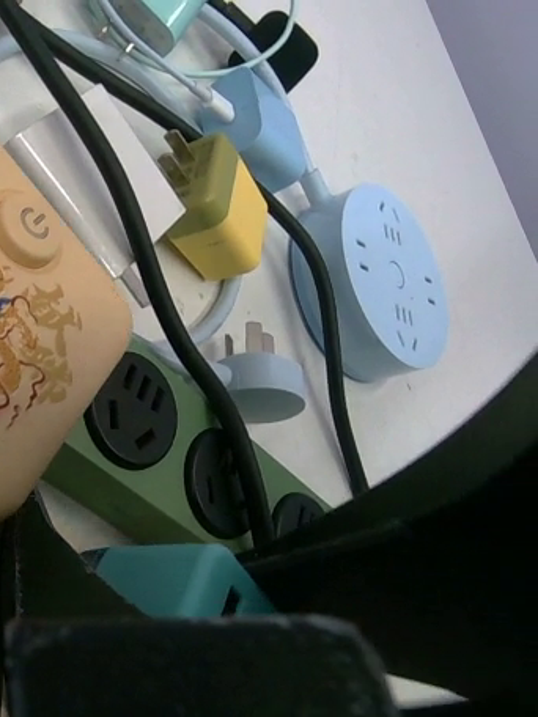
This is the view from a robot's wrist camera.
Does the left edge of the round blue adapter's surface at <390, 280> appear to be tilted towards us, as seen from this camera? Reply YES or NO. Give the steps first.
Normal (right, down, forward): (0.79, -0.24, -0.57)
Result: YES
